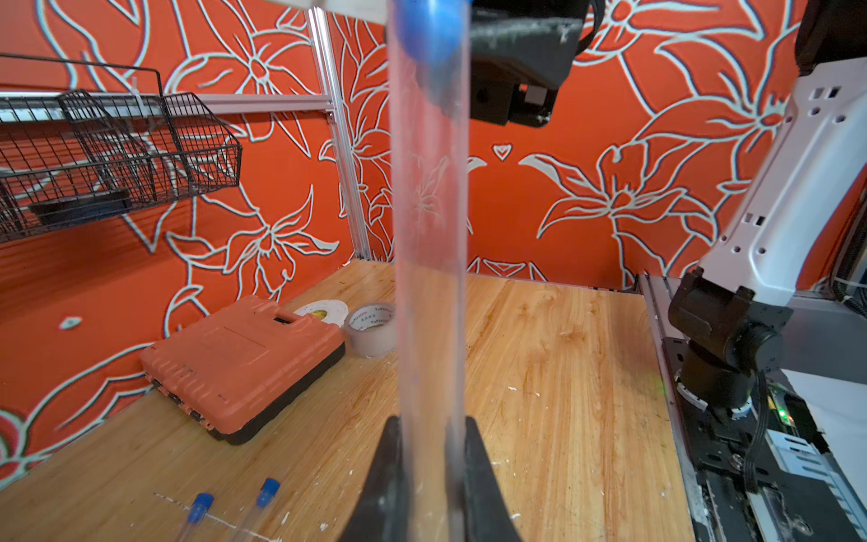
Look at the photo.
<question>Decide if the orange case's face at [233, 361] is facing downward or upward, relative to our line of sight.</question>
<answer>Upward.</answer>
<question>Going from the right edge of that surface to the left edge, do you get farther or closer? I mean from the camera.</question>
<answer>Farther.</answer>
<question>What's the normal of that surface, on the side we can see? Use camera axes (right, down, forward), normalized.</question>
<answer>x=-0.08, y=-0.90, z=-0.42</answer>
